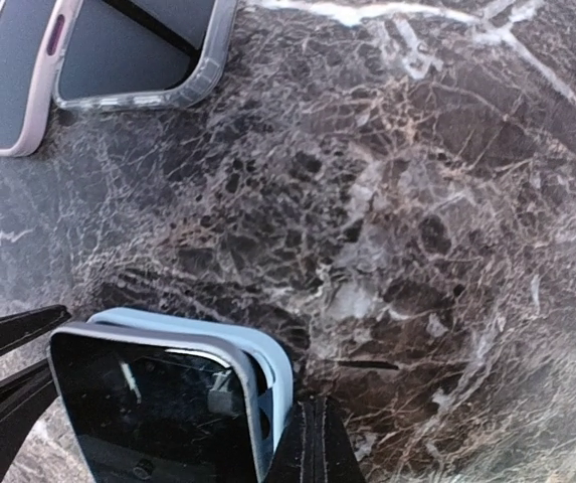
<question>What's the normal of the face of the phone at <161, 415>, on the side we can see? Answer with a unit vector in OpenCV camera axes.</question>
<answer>[-0.17, 0.08, -0.98]</answer>
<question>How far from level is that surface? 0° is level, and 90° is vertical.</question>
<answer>5 degrees.</answer>
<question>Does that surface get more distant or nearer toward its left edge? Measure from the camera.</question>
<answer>More distant.</answer>
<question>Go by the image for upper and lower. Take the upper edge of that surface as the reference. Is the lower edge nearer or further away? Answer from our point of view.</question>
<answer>Further away.</answer>
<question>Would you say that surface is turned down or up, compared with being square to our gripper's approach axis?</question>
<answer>Up.</answer>
